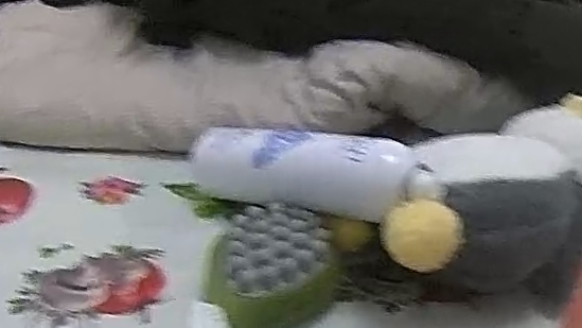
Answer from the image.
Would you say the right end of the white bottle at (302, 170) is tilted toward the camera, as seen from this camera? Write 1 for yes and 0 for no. 1
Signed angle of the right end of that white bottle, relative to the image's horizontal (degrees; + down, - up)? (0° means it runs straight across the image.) 8
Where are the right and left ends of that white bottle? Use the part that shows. (415, 187) and (189, 157)
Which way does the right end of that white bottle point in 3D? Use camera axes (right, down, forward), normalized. (0.75, 0.12, -0.66)
